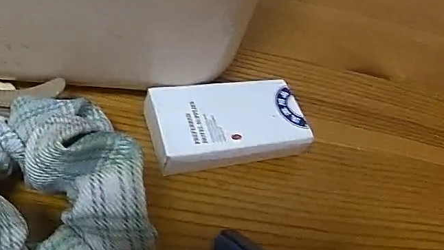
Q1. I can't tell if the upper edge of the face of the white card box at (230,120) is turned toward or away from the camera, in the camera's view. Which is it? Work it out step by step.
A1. Normal (right, down, forward): (0.27, -0.59, -0.76)
Result: Away.

